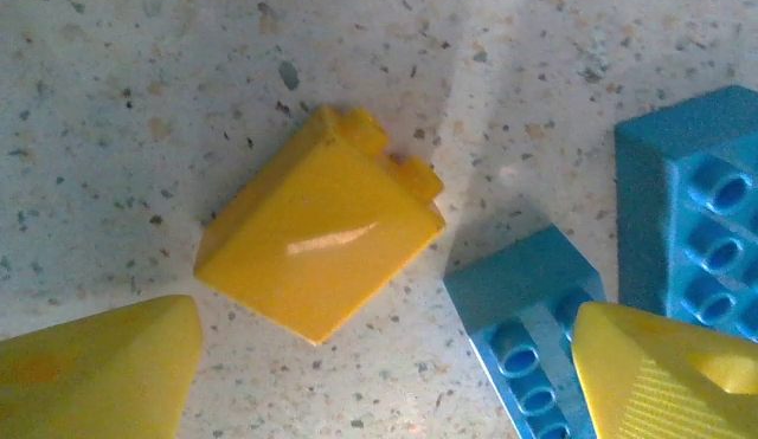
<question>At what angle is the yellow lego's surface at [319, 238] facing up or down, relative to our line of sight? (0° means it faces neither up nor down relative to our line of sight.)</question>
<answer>Down by 34°</answer>
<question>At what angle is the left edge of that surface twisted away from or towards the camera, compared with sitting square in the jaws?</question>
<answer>Towards by 9°</answer>
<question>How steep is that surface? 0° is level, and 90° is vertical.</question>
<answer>3°</answer>
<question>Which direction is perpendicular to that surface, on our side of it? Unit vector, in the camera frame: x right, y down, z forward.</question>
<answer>x=0.14, y=0.53, z=-0.84</answer>
